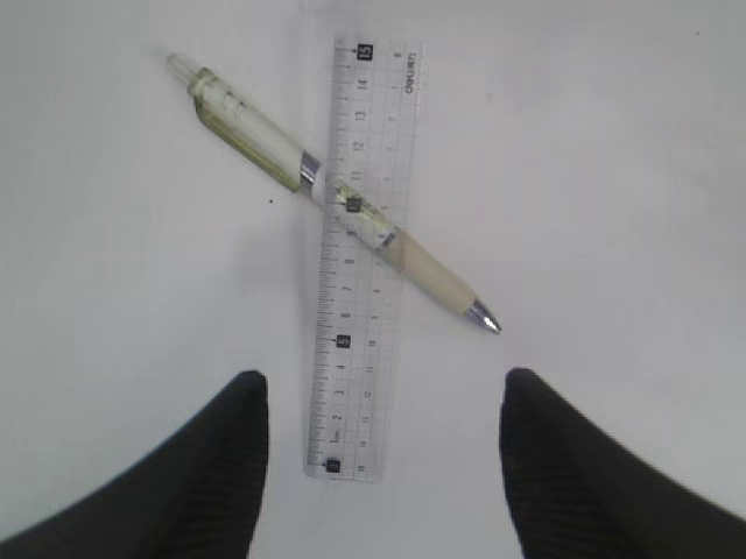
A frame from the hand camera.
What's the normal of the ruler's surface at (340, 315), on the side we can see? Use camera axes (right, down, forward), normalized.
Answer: (0.06, 0.14, -0.99)
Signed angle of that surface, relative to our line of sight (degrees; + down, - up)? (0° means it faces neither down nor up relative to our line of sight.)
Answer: 12
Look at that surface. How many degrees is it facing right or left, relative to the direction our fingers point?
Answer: 4 degrees right
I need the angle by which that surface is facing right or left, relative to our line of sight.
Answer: 0 degrees
